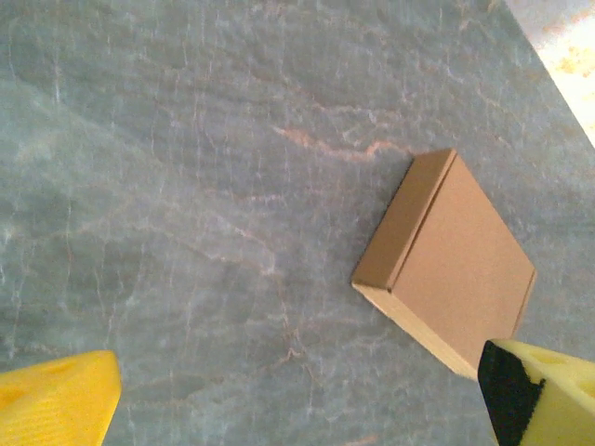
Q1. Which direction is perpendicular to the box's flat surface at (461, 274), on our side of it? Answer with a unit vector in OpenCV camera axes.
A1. (0.56, 0.01, -0.83)

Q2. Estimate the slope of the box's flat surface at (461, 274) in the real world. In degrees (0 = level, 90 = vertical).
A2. 1°

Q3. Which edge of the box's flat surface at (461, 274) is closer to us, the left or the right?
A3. the left edge

